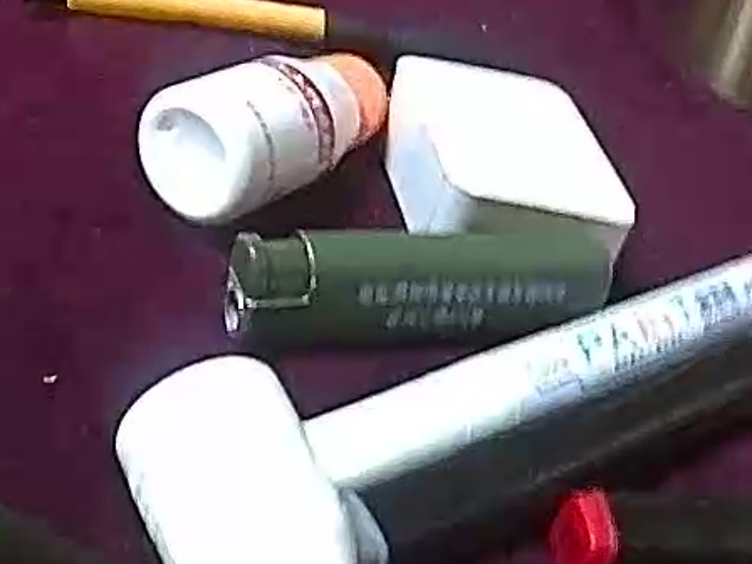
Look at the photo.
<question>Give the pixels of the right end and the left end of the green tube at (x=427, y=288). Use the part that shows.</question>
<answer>(x=625, y=269) and (x=226, y=313)</answer>
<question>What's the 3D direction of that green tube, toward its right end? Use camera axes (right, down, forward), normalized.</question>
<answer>(0.90, -0.12, 0.42)</answer>
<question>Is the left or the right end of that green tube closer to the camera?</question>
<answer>The left end</answer>
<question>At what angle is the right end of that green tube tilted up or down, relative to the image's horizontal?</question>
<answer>Up by 6 deg</answer>
